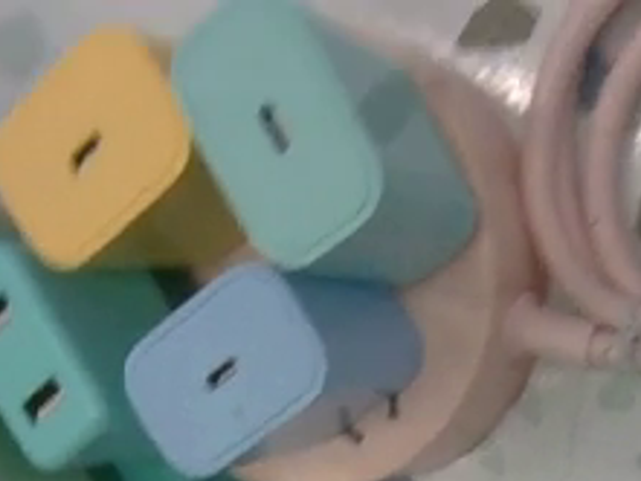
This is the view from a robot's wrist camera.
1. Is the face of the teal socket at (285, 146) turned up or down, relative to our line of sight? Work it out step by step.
Normal (right, down, forward): (-0.49, -0.10, -0.87)
Result: up
